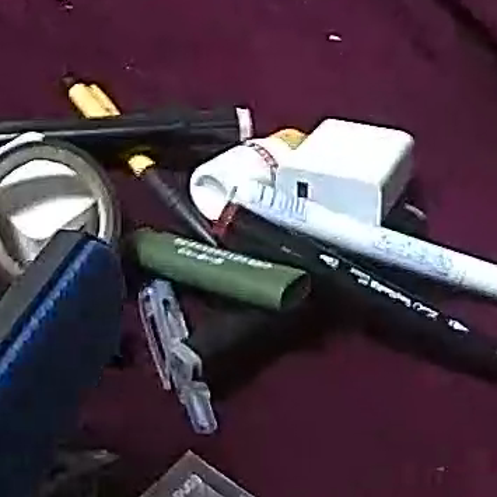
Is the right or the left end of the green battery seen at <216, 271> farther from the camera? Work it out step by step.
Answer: Ends: right <304, 297>; left <129, 243>
Axis, left to right (right, down, forward): x=0.87, y=0.23, z=-0.43
Result: the left end
